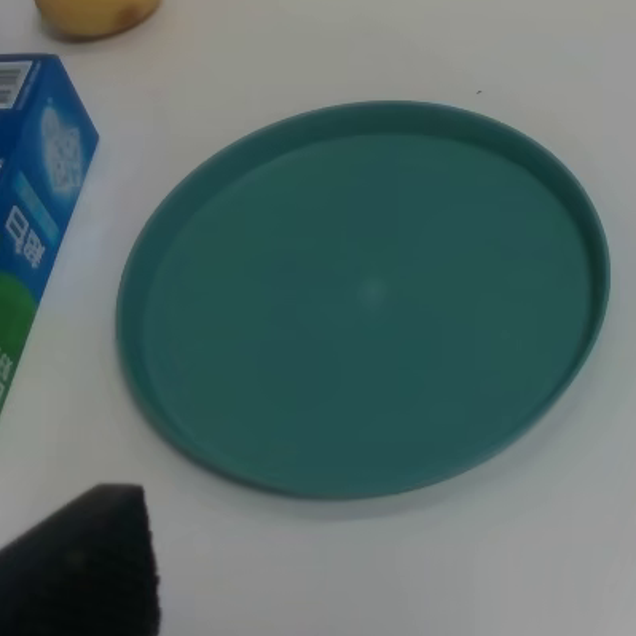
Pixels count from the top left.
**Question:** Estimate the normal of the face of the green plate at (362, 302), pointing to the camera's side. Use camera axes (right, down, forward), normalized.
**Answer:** x=-0.20, y=-0.58, z=-0.79

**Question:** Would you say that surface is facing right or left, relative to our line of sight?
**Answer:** Left

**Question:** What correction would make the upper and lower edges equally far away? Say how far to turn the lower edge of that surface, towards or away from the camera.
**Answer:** Turn it away from the camera by 37 degrees

